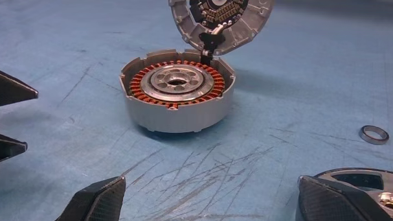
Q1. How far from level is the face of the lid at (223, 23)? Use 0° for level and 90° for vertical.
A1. 69 deg

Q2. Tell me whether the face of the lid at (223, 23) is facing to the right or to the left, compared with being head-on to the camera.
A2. left

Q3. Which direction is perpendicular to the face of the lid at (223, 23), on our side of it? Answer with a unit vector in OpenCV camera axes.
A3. [-0.28, 0.26, -0.92]

